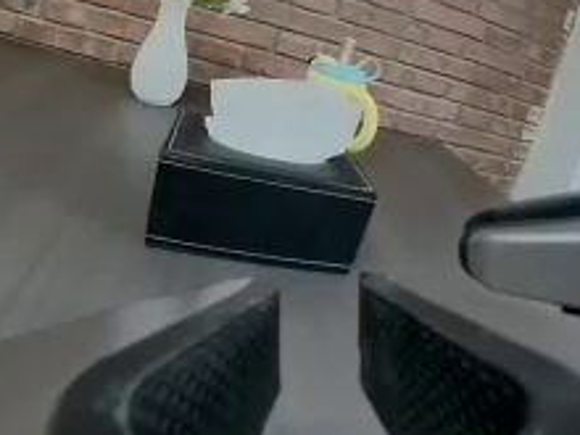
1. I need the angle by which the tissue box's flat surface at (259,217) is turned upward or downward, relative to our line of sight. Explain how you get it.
Normal (right, down, forward): (0.14, 0.51, -0.85)
Result: 31° down
